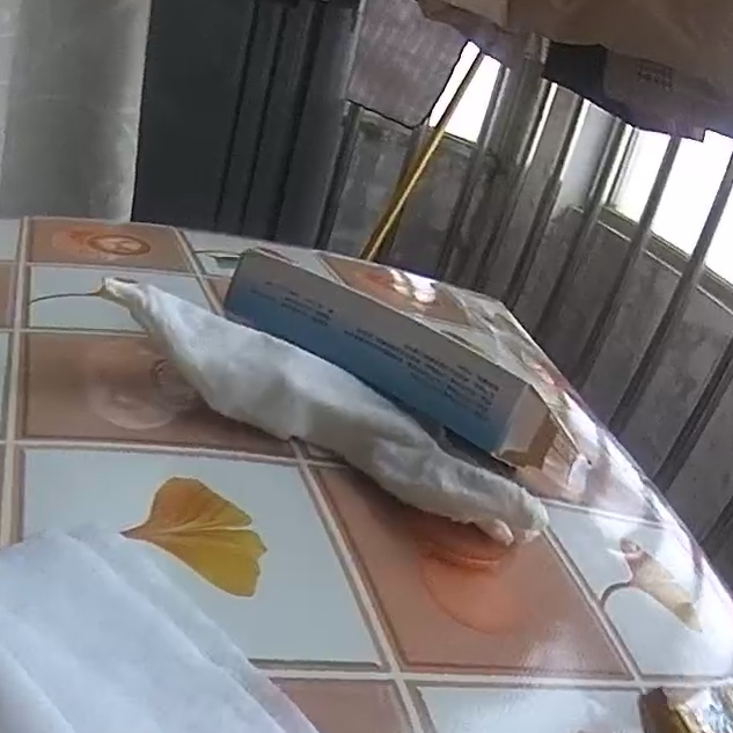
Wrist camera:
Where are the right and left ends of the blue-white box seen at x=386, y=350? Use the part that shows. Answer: x=533, y=445 and x=231, y=270
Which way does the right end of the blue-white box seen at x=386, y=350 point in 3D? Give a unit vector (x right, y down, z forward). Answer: x=0.80, y=0.46, z=-0.38
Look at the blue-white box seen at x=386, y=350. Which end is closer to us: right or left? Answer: Right.
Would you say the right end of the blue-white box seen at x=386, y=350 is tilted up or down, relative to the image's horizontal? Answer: Down.
